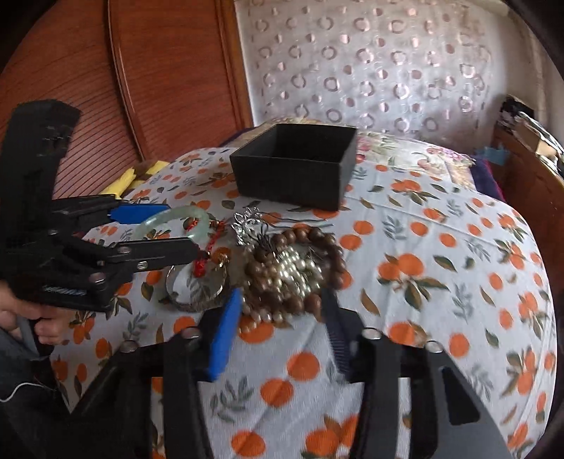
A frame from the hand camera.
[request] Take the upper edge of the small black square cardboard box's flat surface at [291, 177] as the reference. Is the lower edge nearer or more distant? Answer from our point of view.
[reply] more distant
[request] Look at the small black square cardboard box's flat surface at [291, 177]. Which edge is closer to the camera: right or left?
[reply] right
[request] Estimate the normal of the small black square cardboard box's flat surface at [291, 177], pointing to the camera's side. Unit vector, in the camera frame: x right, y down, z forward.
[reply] (-0.42, 0.66, -0.62)
